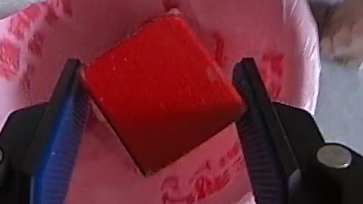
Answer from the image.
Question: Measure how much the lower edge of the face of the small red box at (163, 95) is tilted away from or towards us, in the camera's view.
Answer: 4° towards us.

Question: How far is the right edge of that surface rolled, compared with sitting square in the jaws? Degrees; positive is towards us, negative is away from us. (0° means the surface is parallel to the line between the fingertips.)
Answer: 2

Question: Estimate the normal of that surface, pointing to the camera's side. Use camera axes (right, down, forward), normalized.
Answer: (0.02, -0.05, -1.00)

